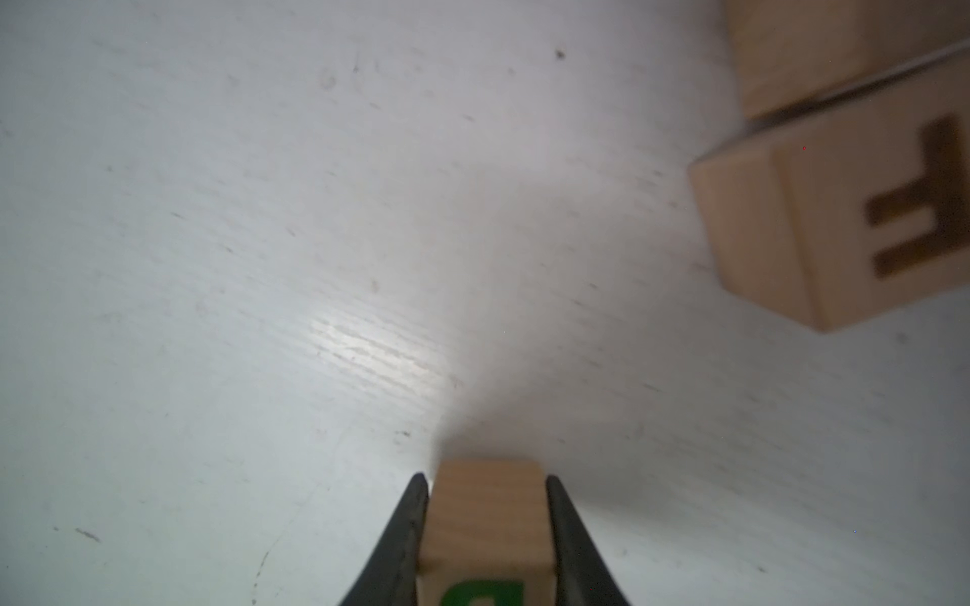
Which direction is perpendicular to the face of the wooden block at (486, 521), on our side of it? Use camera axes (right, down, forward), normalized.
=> (0.00, -0.98, -0.18)
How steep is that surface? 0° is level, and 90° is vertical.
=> 85°
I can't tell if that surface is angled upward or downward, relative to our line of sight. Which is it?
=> Up
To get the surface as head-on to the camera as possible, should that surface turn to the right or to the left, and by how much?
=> 0°
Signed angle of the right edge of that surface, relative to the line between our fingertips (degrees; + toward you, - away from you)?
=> 0
